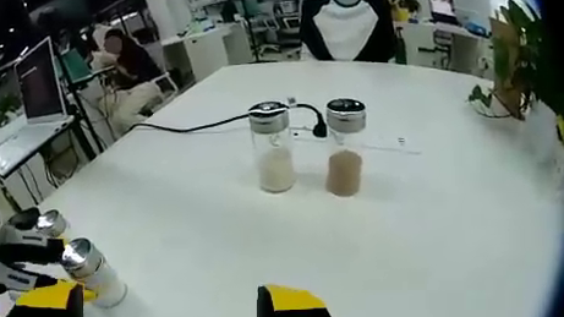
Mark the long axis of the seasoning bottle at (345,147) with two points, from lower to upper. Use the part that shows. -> (342,195) and (344,98)
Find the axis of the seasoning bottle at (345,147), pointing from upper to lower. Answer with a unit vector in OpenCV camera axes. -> x=0.11, y=0.83, z=0.55
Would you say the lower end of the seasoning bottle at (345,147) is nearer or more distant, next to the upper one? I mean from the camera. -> more distant
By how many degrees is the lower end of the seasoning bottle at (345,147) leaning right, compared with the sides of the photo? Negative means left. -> -1
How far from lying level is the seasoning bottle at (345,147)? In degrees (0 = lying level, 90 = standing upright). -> 89 degrees
